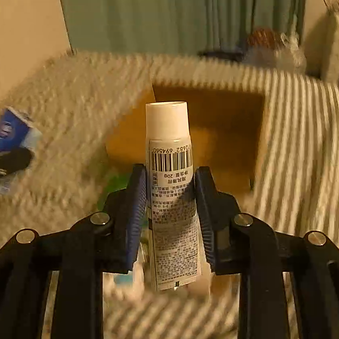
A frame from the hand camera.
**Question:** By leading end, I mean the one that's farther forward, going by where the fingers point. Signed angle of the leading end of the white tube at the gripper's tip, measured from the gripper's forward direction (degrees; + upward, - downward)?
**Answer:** 73

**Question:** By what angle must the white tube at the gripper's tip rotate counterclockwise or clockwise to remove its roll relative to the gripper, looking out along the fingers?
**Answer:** turn it CW by 4°

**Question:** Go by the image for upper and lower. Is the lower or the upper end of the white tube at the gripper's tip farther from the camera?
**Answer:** lower

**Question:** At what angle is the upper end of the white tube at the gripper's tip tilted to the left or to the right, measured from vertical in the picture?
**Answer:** left by 4°

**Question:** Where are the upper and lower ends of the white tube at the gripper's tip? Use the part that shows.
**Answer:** <166, 102> and <177, 289>

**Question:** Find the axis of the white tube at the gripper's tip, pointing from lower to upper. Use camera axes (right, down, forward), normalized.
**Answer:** x=-0.06, y=-0.98, z=-0.21

